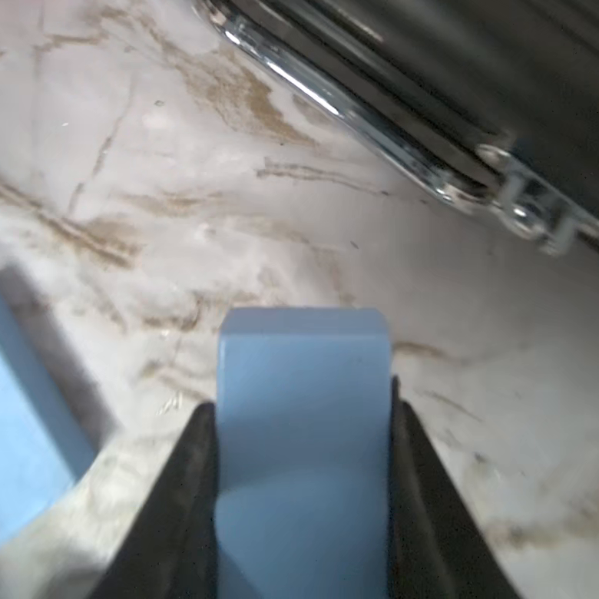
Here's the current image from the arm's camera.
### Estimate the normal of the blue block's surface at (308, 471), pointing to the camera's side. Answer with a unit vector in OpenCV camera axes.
(0.01, 0.22, -0.98)

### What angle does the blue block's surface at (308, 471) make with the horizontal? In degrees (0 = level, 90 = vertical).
1°

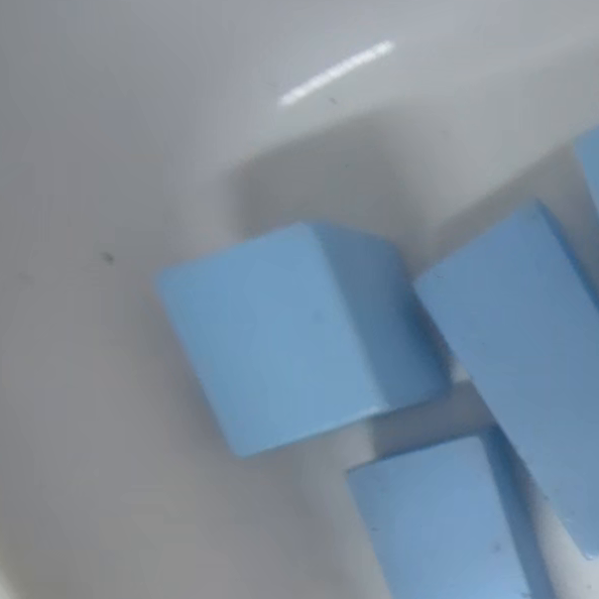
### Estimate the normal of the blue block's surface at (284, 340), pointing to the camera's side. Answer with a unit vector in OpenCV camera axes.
(-0.48, -0.03, -0.88)

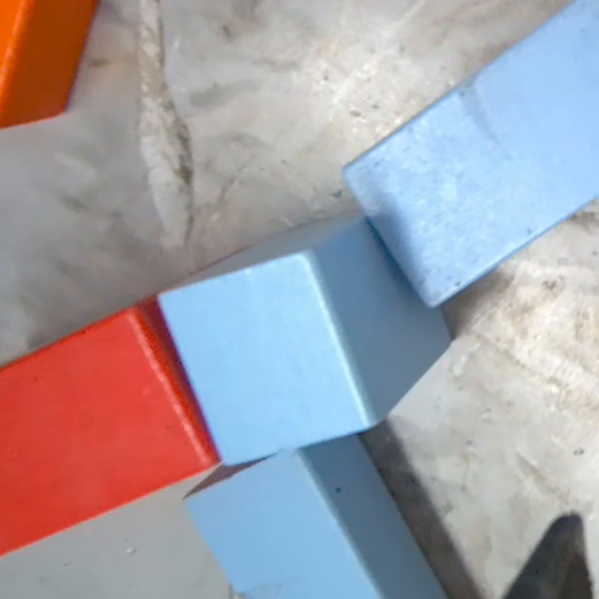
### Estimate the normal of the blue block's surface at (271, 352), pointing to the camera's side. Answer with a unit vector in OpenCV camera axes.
(-0.53, 0.34, -0.77)

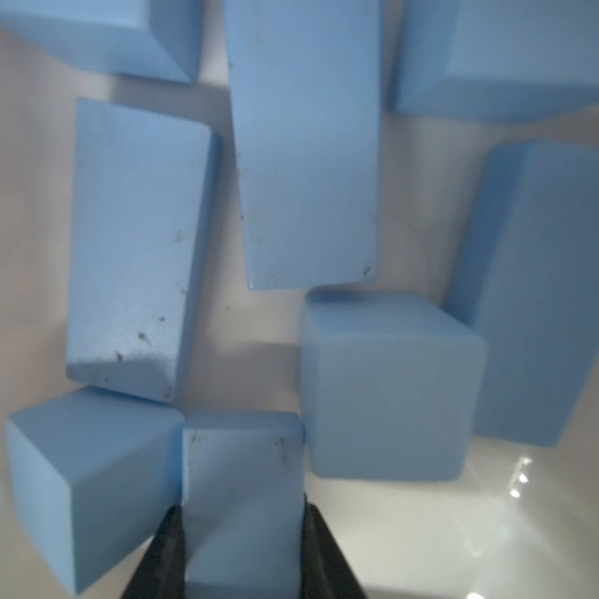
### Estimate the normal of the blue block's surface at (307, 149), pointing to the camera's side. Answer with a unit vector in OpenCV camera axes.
(0.11, 0.25, -0.96)

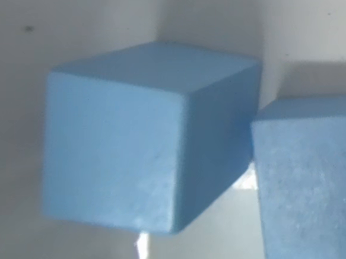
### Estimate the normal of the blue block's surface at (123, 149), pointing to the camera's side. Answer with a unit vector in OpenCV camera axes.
(-0.54, 0.33, -0.78)

